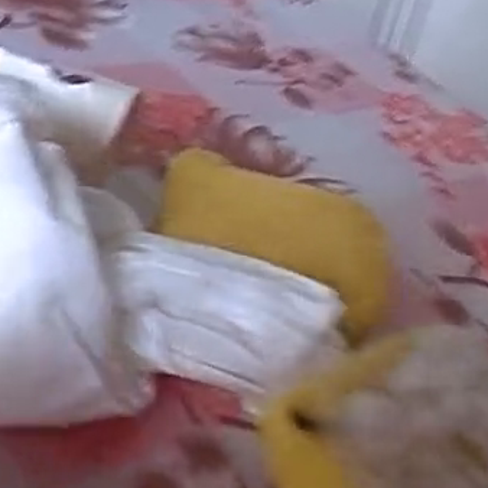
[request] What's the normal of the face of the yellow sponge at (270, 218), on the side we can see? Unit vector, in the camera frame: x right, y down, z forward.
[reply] [0.32, -0.73, -0.61]
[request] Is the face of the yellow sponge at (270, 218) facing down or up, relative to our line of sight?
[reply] Up
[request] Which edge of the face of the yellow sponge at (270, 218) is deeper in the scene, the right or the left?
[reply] The right edge
